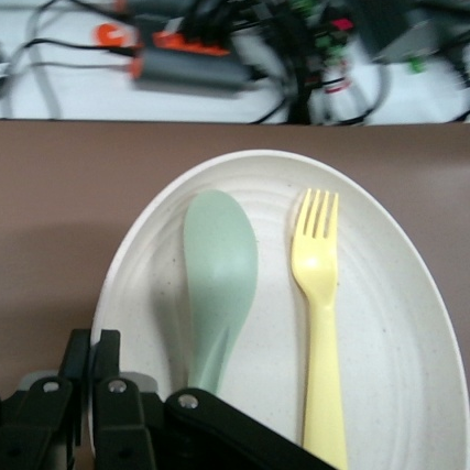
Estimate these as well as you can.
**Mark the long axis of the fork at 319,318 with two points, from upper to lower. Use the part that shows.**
311,188 and 328,467

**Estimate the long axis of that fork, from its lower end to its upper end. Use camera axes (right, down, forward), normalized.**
(-0.01, -0.98, 0.18)

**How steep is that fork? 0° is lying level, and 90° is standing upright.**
6 deg

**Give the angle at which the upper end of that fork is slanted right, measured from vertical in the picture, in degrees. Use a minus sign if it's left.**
-3

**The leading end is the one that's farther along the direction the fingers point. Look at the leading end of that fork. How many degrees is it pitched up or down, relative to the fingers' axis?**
71 deg up

